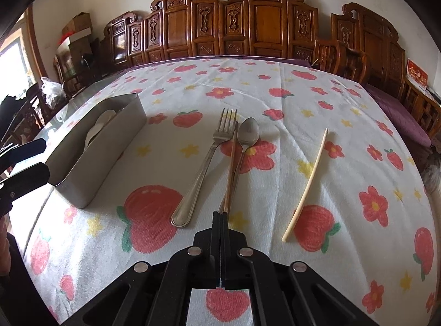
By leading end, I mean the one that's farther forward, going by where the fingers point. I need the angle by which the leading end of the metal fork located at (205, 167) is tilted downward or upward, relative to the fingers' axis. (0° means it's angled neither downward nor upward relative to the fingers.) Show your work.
Ends: upper (234, 108); lower (177, 227)
Axis, lower to upper (right, down, forward): x=0.31, y=-0.72, z=0.62
Fingers: x=-0.01, y=-0.18, z=0.98
Result: Up by 39°.
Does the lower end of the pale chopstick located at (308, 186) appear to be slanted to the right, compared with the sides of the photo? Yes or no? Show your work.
Ends: lower (283, 241); upper (326, 128)
Result: No.
